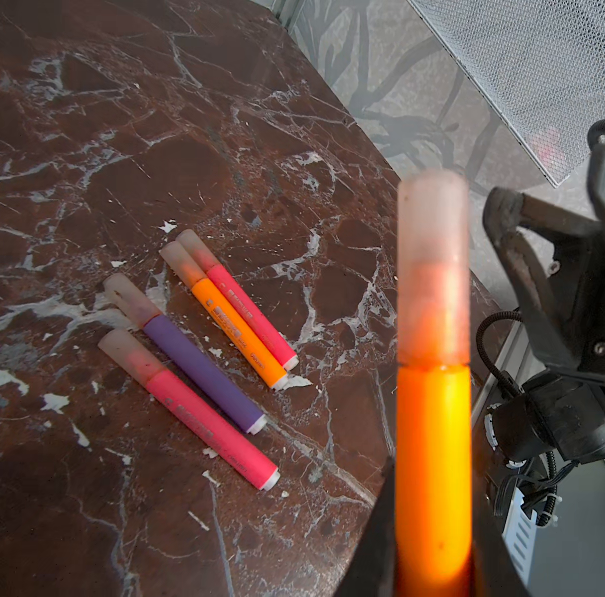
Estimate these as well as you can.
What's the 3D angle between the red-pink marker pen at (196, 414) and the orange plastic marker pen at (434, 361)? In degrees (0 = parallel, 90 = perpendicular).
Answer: 46 degrees.
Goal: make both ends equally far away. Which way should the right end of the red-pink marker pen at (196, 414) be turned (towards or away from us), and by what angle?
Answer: Turn it away from us by 6 degrees.
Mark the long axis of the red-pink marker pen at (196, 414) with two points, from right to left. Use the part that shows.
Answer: (275, 484) and (106, 334)
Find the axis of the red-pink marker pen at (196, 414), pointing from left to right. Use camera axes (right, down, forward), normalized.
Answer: [0.70, 0.70, -0.12]
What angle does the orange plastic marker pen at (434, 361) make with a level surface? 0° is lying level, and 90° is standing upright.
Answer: 31 degrees.
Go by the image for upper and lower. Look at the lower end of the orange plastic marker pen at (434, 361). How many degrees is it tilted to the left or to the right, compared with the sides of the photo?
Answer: 0 degrees.
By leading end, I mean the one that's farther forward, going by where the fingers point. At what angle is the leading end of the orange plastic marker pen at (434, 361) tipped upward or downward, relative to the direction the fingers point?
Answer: Up by 61 degrees.
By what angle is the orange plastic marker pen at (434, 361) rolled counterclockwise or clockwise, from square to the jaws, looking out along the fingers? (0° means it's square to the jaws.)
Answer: 0 degrees.
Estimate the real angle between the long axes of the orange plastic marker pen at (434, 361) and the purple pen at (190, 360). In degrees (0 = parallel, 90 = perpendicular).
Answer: 44 degrees.
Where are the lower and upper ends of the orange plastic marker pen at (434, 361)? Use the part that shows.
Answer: (434, 596) and (434, 170)
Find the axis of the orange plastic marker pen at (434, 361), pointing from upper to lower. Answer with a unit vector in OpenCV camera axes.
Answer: [-0.02, 1.00, -0.04]
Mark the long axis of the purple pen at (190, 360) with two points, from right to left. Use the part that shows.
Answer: (261, 429) and (108, 277)
